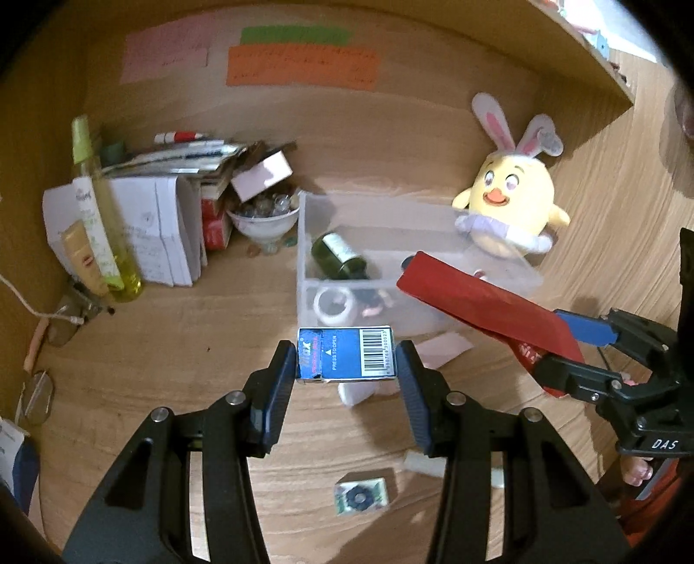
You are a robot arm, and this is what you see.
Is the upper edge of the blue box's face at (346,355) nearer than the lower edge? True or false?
false

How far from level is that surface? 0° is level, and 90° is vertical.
13 degrees

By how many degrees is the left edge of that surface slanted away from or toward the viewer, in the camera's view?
2 degrees toward

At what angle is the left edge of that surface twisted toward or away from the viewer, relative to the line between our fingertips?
1 degree toward

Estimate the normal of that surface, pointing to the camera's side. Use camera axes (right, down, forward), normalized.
(0.03, -0.59, -0.81)

